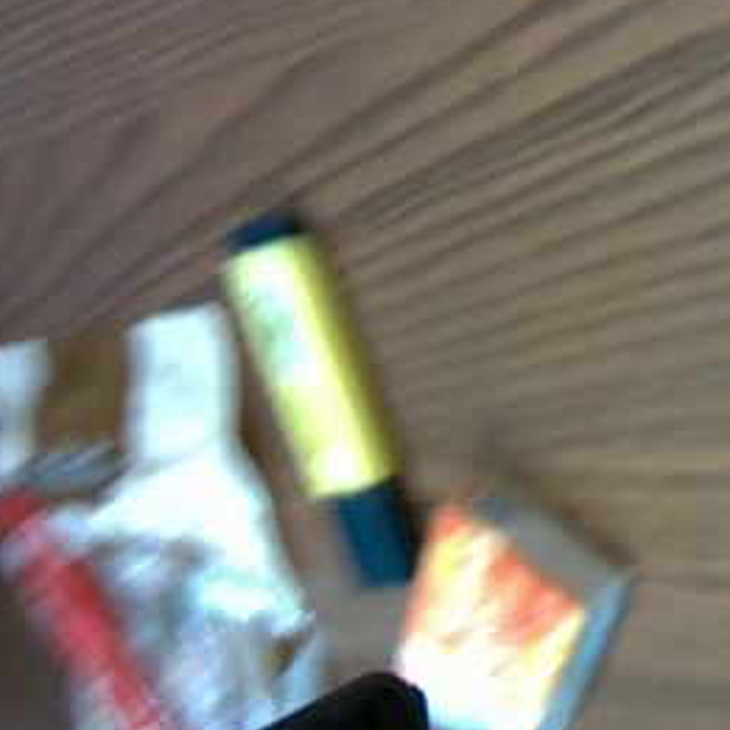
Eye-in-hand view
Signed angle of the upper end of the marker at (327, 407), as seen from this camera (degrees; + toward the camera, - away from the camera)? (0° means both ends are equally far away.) 2
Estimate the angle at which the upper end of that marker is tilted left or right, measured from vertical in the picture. 22 degrees left
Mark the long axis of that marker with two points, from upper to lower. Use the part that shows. (250, 220) and (399, 583)
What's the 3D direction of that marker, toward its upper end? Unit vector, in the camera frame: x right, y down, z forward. x=-0.33, y=-0.94, z=0.00
